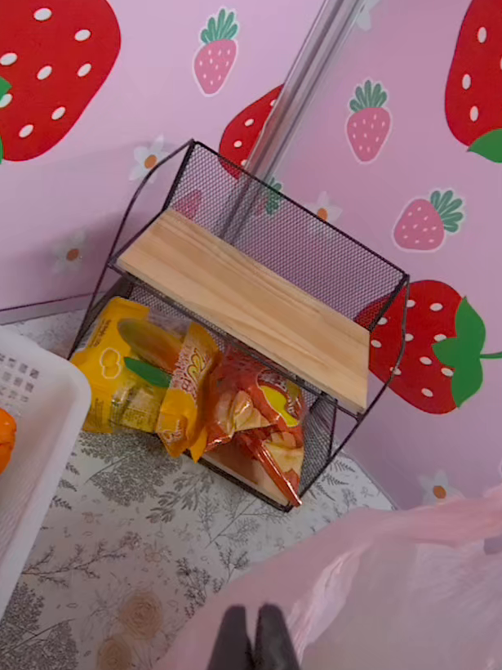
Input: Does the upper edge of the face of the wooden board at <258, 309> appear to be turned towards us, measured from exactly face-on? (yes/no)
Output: no
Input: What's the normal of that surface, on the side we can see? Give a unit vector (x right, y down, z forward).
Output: (0.45, -0.71, -0.54)
